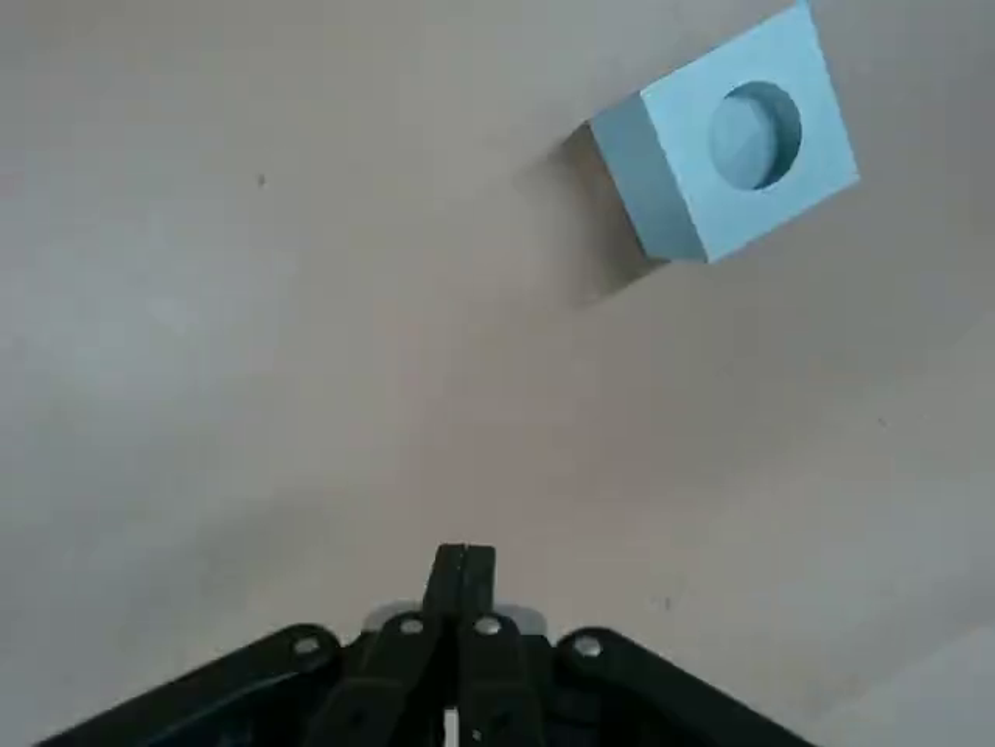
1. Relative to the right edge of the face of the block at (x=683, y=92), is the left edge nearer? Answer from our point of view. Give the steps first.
Normal (right, down, forward): (0.13, 0.25, -0.96)
Result: Yes
